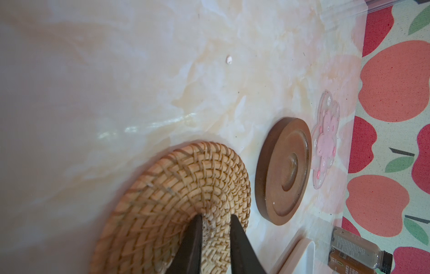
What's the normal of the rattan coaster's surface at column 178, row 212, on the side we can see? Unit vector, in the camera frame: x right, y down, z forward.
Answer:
x=0.62, y=0.10, z=-0.78
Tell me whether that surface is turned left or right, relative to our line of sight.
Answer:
Right.
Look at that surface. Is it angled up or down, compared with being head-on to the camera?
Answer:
Down.
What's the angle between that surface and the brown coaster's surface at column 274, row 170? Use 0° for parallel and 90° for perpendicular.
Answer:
4 degrees.
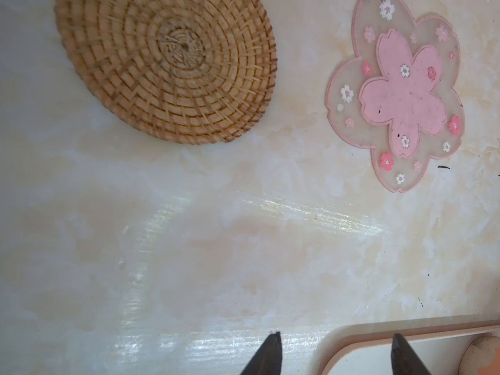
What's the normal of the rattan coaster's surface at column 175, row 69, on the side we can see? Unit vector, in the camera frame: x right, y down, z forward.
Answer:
x=0.08, y=0.05, z=-1.00
